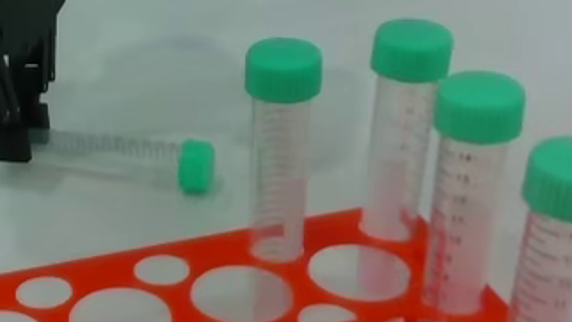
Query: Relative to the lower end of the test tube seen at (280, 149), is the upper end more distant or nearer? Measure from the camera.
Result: nearer
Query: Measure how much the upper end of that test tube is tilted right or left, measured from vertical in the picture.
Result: 2 degrees right
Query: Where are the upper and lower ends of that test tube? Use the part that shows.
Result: (284, 38) and (277, 261)
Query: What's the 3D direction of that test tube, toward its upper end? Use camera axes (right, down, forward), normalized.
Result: (0.03, -0.78, -0.63)
